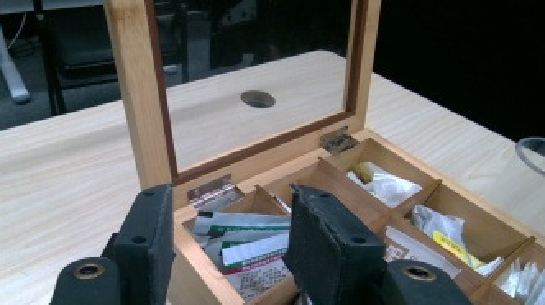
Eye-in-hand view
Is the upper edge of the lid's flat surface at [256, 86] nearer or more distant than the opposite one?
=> nearer
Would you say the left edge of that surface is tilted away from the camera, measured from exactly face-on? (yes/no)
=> no
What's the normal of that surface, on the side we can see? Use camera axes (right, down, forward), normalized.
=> [0.71, 0.27, -0.66]
